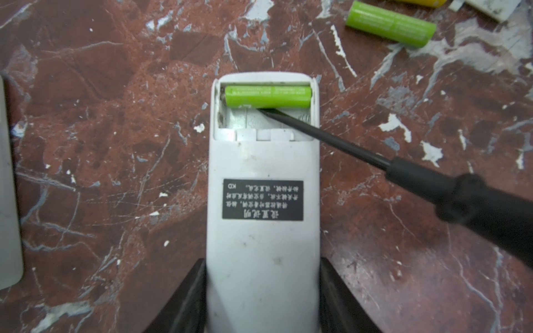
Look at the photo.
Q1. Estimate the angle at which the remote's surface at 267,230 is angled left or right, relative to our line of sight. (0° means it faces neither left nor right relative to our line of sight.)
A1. left by 2°

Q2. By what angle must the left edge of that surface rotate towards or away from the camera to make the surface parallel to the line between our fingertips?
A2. turn it towards the camera by 3°

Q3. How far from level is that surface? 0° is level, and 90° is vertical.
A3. 4°

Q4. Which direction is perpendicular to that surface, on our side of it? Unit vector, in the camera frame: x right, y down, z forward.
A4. [-0.03, -0.07, -1.00]

